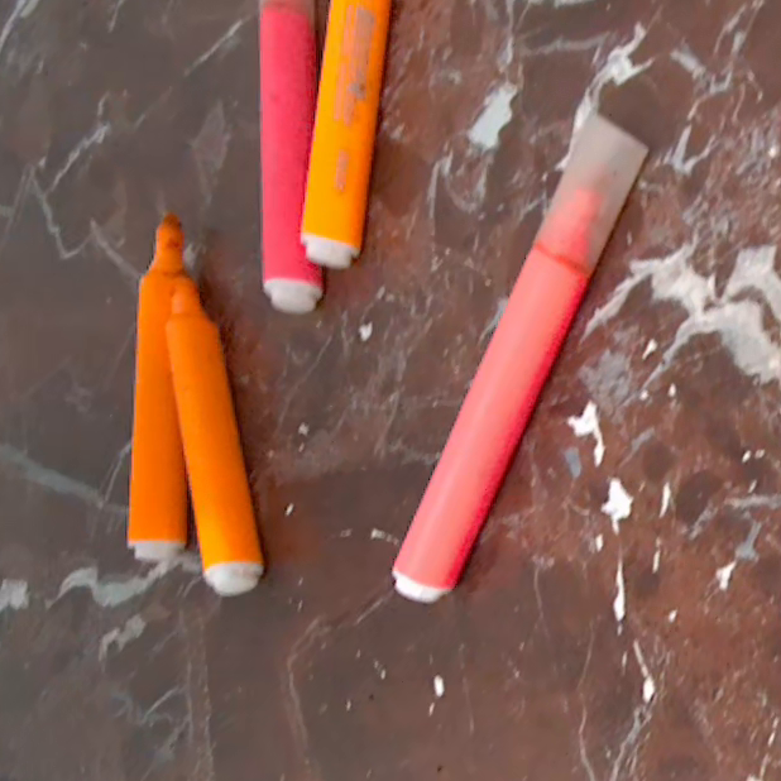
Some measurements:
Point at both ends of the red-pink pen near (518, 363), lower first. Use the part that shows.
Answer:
(415, 600) and (619, 128)
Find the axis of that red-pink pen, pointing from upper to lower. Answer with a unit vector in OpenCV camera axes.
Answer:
x=-0.36, y=0.89, z=0.28
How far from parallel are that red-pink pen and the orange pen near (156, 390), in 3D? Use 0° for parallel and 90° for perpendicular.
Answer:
38°
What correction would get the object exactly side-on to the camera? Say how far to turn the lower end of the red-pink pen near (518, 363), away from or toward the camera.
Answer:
turn it 13° toward the camera
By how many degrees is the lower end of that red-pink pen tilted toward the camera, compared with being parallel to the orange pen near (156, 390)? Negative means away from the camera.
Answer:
-30
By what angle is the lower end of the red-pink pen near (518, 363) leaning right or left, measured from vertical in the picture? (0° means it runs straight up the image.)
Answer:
23° left
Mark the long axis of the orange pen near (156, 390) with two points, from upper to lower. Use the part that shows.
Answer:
(156, 213) and (156, 560)
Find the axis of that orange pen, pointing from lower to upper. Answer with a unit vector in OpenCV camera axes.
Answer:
x=0.02, y=-0.96, z=0.27
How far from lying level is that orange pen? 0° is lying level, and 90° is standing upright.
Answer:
1°
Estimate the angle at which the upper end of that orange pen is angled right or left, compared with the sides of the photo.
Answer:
0°
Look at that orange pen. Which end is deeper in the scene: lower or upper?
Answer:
the upper end
